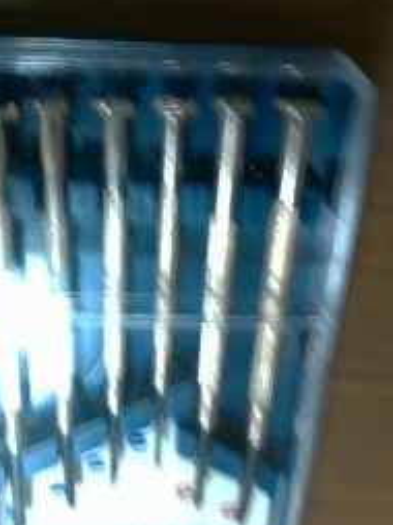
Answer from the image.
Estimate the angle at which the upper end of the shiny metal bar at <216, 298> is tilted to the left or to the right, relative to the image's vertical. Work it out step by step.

Ends: upper <233, 97>; lower <199, 505>
Result: 5 deg right.

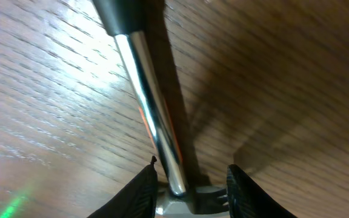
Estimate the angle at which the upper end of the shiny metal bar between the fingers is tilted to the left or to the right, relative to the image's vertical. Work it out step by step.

Ends: upper <127, 32>; lower <182, 195>
Result: 19 deg left.

